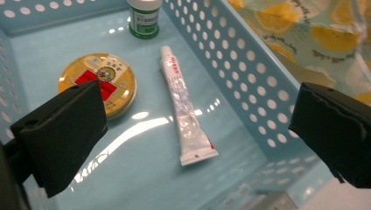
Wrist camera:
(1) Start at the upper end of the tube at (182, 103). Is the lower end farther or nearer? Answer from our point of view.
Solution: nearer
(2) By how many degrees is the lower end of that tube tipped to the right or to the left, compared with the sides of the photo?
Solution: right by 17 degrees
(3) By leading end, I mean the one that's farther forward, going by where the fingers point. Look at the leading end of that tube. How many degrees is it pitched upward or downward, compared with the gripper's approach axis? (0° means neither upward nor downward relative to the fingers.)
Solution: up by 51 degrees
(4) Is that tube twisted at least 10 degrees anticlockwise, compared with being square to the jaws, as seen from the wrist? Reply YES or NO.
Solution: YES
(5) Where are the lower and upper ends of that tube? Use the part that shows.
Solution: (199, 161) and (164, 46)
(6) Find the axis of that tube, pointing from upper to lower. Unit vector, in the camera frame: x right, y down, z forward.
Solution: x=0.28, y=0.89, z=-0.35
